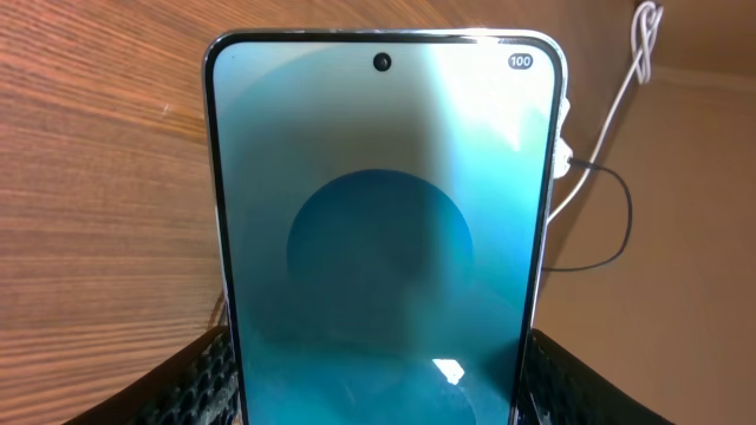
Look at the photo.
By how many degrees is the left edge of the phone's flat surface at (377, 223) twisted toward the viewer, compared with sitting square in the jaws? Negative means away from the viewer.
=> -1
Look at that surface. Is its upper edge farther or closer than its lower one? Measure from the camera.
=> closer
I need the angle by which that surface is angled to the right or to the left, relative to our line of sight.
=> to the left by 1 degree
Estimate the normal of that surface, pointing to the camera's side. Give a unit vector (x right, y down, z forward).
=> [-0.02, 0.27, -0.96]
